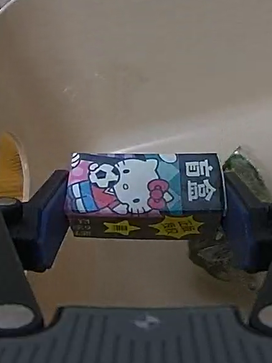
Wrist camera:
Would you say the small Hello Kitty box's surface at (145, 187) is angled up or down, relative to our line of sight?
Up.
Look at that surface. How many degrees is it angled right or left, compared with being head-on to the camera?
1 degree right.
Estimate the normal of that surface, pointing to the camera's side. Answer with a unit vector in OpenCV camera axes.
x=0.00, y=-0.48, z=-0.88
